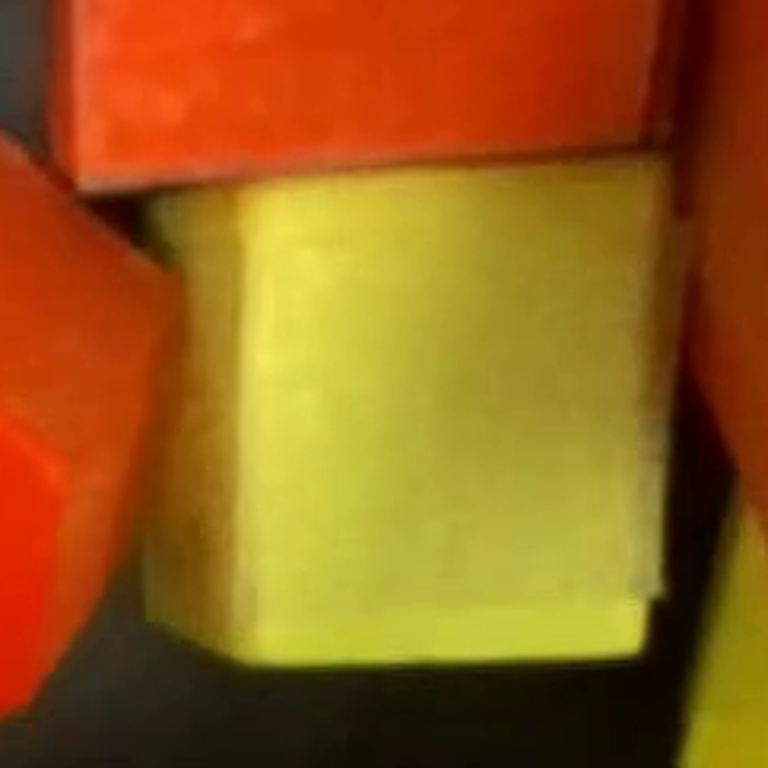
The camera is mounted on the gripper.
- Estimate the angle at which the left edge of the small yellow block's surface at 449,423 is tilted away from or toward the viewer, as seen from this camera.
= 10° toward the viewer
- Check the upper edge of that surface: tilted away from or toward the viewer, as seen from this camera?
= toward the viewer
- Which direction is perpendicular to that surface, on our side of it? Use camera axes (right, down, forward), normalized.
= (0.14, 0.17, -0.98)
